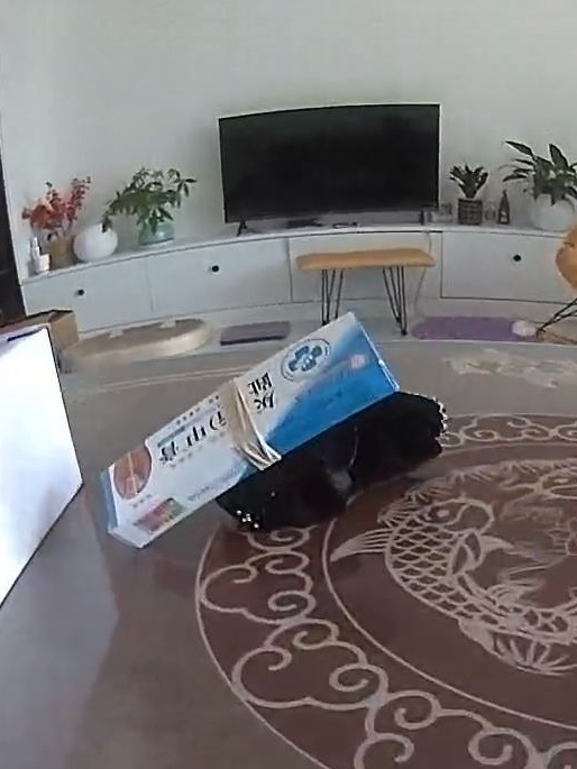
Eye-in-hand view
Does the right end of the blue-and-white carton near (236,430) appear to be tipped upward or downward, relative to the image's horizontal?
up

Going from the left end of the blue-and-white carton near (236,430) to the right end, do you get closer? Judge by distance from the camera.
yes

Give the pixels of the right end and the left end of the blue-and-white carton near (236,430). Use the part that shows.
(375,346) and (104,524)

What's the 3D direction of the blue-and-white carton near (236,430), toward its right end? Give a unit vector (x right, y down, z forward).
[0.84, -0.53, -0.12]

